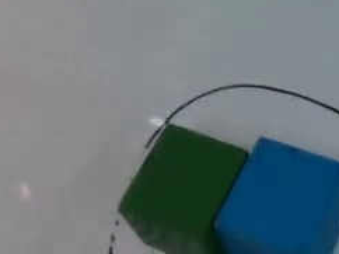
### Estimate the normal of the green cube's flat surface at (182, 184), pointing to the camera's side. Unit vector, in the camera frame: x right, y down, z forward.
x=-0.26, y=-0.49, z=-0.83

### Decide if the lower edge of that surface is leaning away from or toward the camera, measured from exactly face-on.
Toward

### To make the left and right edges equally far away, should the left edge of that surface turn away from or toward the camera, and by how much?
Turn it toward the camera by 16 degrees

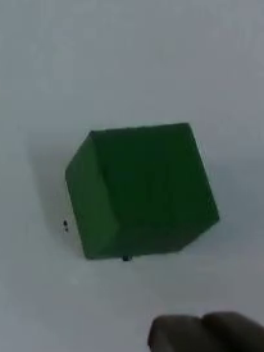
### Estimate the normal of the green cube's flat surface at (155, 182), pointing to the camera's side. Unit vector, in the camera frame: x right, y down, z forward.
x=0.32, y=-0.39, z=-0.86

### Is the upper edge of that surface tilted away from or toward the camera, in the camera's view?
Away

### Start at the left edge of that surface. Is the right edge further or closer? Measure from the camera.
Further

